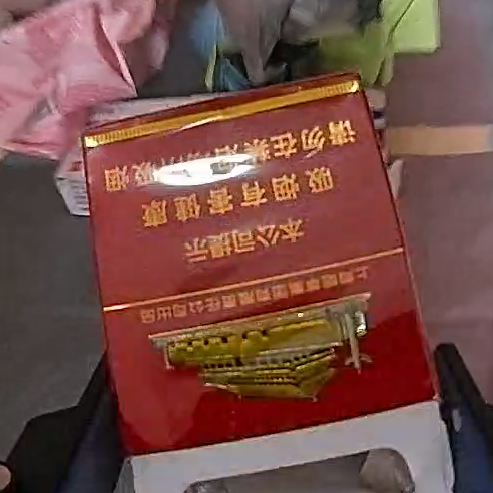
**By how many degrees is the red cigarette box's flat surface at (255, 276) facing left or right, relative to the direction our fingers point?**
left by 1°

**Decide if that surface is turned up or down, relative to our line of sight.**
up

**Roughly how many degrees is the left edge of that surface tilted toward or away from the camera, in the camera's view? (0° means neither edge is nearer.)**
away from the camera by 4°

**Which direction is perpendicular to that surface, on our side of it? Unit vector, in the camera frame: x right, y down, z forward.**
[-0.08, -0.22, -0.97]

